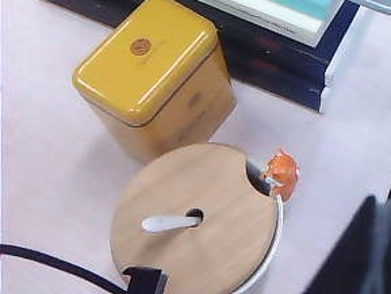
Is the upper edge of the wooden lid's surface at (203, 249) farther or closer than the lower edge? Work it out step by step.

Normal (right, down, forward): [-0.15, -0.32, -0.93]
Result: Farther

